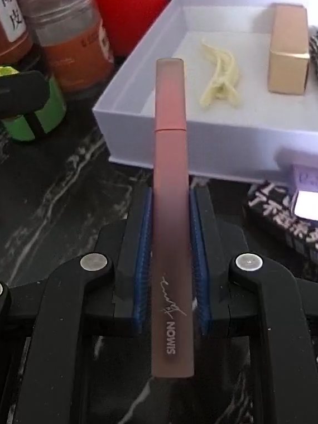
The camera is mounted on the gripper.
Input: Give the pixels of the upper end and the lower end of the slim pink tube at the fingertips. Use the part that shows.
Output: (x=170, y=58) and (x=172, y=378)
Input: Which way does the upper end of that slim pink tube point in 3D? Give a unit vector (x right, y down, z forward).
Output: (0.01, -0.94, 0.34)
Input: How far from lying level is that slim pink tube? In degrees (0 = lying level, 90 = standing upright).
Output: 12 deg
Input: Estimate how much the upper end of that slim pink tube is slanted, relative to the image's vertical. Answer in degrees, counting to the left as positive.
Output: 0
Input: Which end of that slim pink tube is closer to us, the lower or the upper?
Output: lower
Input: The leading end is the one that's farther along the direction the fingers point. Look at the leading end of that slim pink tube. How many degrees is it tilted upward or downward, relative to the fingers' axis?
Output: 37 deg up
